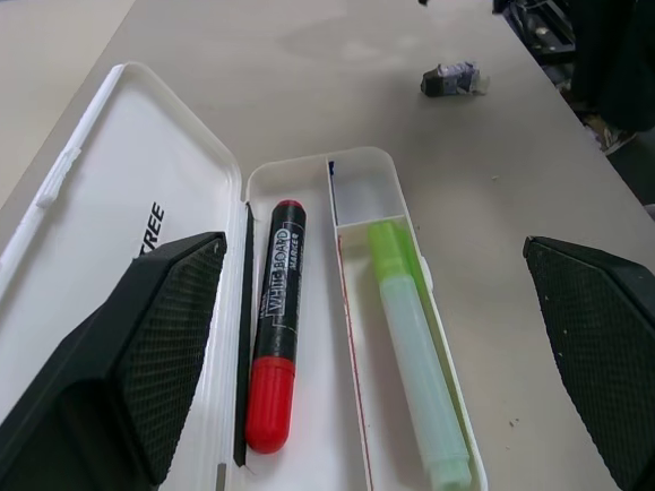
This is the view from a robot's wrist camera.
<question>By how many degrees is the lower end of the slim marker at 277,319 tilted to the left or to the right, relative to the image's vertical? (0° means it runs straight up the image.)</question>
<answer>5° to the left</answer>
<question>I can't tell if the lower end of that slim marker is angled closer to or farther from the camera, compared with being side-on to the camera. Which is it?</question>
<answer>Closer to the camera</answer>
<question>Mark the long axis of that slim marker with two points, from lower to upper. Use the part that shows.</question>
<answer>265,453 and 289,200</answer>
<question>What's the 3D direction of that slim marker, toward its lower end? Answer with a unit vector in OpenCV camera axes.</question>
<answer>[-0.01, 0.79, -0.62]</answer>
